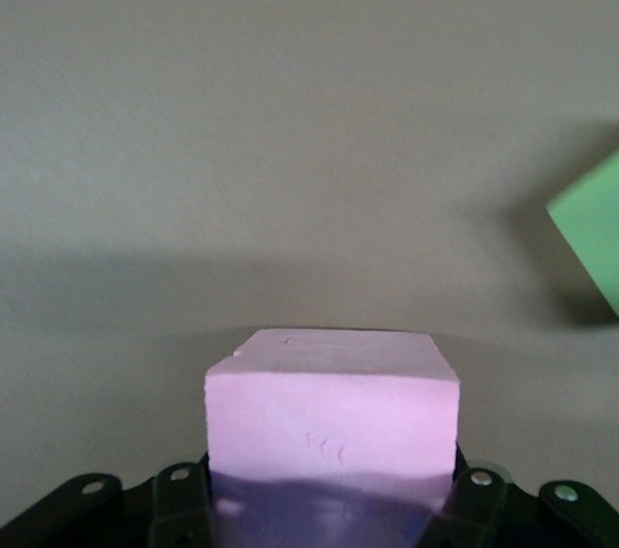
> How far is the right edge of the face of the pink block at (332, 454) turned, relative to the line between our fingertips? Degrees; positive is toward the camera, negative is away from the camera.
-1
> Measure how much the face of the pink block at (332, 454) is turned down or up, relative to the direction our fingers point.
down by 1°
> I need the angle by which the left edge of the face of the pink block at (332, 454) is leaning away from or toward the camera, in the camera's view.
away from the camera by 4°
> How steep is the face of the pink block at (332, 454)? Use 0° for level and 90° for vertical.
3°
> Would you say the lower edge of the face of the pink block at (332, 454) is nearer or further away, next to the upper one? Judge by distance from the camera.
further away
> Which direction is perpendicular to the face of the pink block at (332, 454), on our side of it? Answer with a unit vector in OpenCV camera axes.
[-0.12, 0.10, -0.99]
